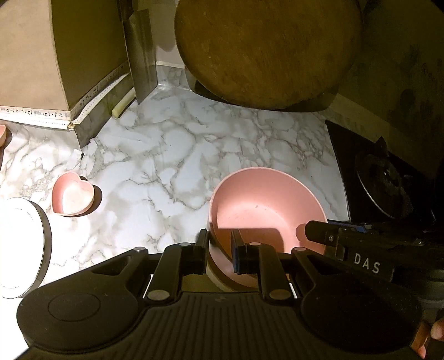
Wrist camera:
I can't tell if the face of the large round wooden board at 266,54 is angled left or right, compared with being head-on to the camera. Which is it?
right

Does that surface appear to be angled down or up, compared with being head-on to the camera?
down

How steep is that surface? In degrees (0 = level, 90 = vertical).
88 degrees

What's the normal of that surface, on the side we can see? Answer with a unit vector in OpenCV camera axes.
(0.09, 0.84, -0.53)

